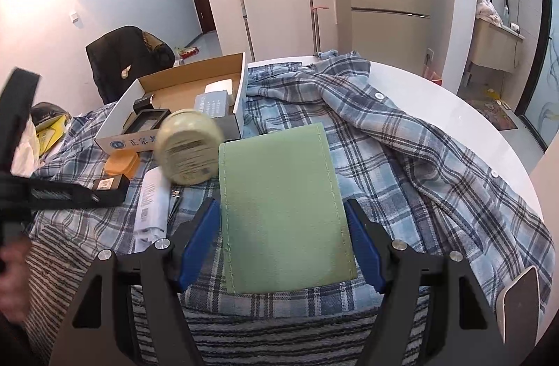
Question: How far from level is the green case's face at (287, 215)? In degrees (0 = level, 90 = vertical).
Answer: 17 degrees

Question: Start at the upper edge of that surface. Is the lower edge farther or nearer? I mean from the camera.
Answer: nearer

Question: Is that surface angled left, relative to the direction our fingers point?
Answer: yep

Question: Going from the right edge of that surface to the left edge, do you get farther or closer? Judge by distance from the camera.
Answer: farther

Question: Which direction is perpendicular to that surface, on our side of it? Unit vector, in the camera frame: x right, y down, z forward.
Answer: [-0.18, -0.33, -0.93]

